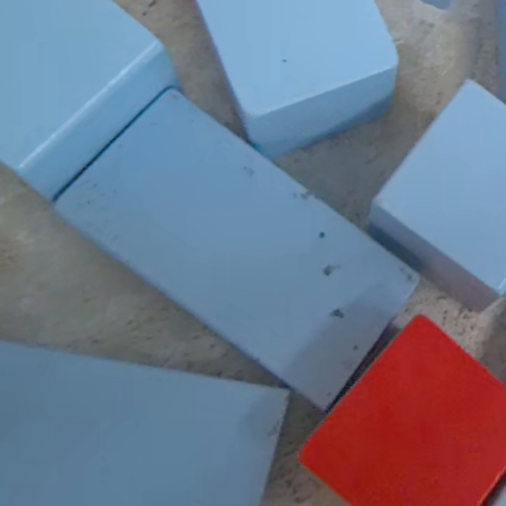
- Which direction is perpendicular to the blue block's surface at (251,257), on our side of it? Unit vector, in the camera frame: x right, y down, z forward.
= [-0.09, -0.13, -0.99]
